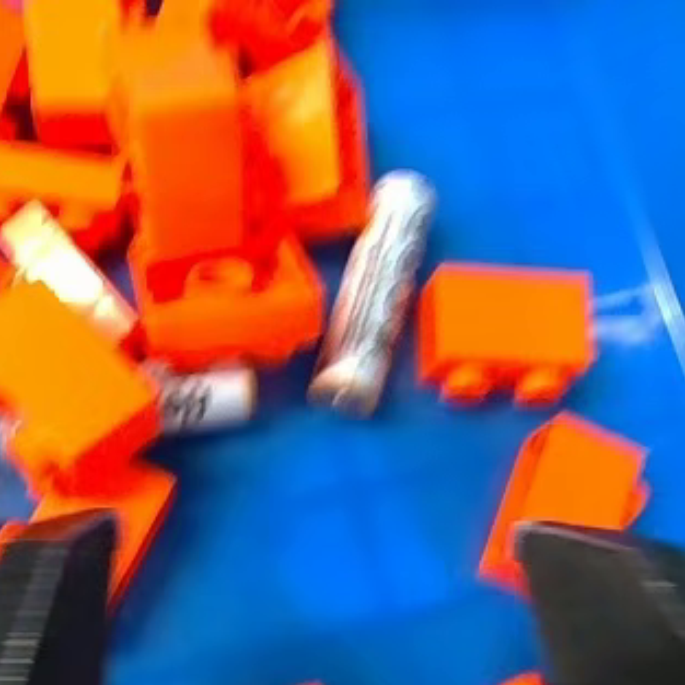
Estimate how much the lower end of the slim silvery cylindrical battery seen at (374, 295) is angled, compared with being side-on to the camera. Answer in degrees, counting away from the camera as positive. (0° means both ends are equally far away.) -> -30
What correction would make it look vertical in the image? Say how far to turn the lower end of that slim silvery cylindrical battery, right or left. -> Turn it right by 17°
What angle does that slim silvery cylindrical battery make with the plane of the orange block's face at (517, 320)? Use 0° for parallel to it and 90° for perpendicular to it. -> 1°
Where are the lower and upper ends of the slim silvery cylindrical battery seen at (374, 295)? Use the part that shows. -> (338, 410) and (411, 172)
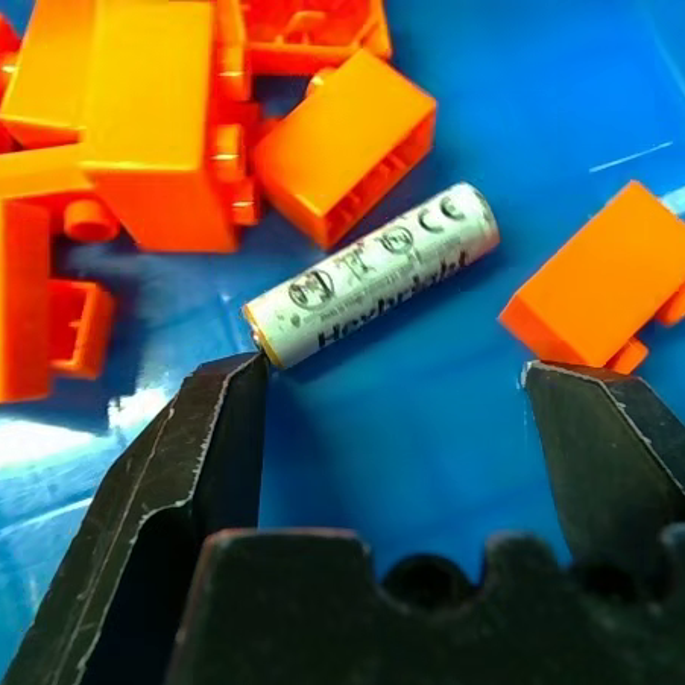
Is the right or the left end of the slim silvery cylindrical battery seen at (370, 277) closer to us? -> Left
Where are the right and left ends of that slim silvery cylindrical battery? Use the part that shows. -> (488, 205) and (256, 346)
